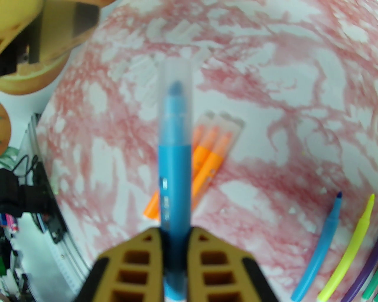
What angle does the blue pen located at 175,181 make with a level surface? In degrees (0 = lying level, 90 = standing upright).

15 degrees

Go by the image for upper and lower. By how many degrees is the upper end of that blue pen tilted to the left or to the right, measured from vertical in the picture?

0 degrees

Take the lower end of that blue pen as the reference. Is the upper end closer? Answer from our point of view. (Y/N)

Y

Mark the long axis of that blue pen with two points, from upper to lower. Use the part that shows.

174,57 and 176,300

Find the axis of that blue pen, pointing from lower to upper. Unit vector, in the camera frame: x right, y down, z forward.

(0.00, -1.00, -0.09)

